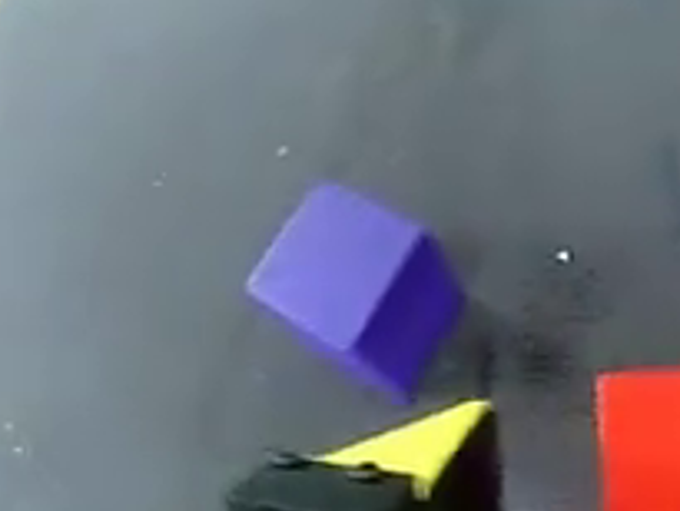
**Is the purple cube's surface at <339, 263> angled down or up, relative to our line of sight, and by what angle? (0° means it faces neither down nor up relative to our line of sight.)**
Up by 31 degrees

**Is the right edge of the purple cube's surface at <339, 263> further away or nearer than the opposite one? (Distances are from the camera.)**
Nearer

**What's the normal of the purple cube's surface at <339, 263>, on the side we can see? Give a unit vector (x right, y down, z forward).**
[-0.35, -0.49, -0.80]

